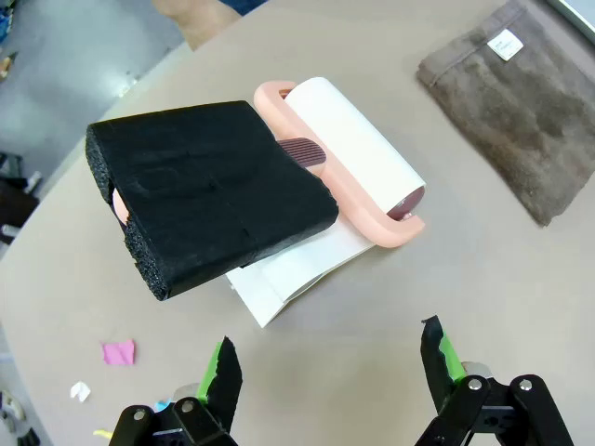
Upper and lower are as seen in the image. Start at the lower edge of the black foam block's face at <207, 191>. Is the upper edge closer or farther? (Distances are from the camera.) Farther.
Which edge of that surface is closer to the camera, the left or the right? Left.
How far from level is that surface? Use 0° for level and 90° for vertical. 46°.
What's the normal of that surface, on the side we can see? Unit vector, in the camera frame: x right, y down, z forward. (0.45, -0.53, -0.72)
